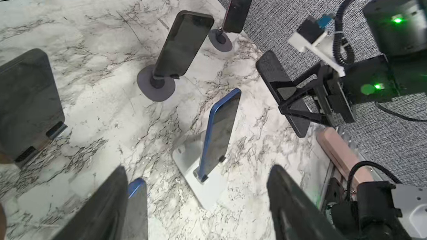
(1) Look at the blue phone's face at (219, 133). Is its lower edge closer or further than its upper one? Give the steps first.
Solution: Normal (right, down, forward): (0.77, 0.53, -0.36)
Result: further
